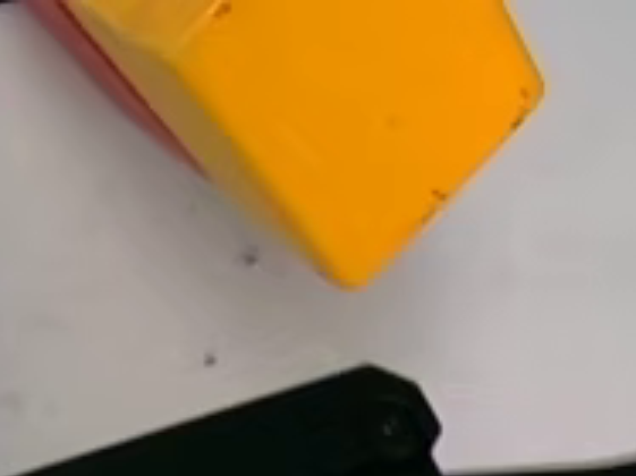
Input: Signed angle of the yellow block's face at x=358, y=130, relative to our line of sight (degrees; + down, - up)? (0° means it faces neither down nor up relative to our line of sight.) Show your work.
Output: Normal (right, down, forward): (0.40, 0.33, -0.86)
Result: 17
